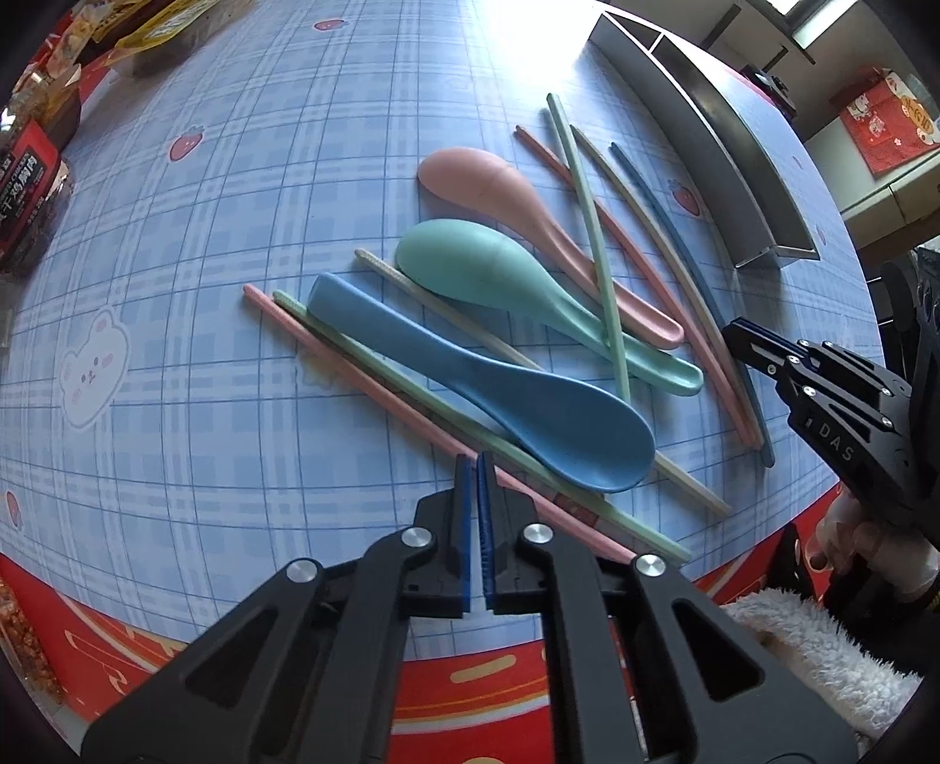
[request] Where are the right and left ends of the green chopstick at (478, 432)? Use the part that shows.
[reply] (690, 559) and (273, 293)
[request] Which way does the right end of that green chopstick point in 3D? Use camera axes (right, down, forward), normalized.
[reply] [0.84, 0.55, 0.05]
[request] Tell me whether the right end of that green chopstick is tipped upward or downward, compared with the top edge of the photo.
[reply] Down
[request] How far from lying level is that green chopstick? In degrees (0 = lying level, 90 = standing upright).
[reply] 1 degree
